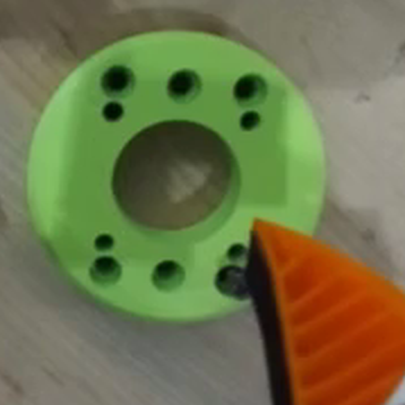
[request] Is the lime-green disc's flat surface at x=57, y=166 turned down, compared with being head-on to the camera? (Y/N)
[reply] Y
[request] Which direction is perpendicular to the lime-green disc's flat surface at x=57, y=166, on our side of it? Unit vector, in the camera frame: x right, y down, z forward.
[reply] (0.14, 0.24, -0.96)
